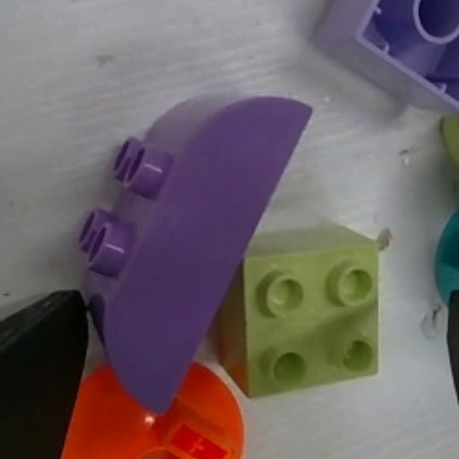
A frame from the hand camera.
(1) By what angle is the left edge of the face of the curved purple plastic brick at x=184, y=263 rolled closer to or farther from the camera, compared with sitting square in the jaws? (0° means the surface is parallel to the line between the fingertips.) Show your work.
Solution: Normal (right, down, forward): x=0.21, y=0.27, z=-0.94
Line between the fingertips: x=1.00, y=-0.01, z=-0.09
Result: 17 degrees closer
